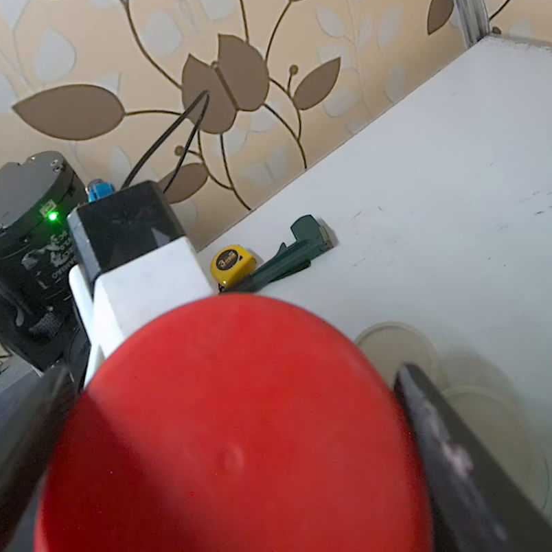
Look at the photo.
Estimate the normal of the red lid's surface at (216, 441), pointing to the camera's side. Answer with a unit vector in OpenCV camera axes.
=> [-0.03, -0.50, -0.87]
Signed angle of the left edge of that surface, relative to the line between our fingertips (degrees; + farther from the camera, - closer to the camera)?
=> 6
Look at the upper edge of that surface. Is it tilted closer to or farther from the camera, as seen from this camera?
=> Farther from the camera.
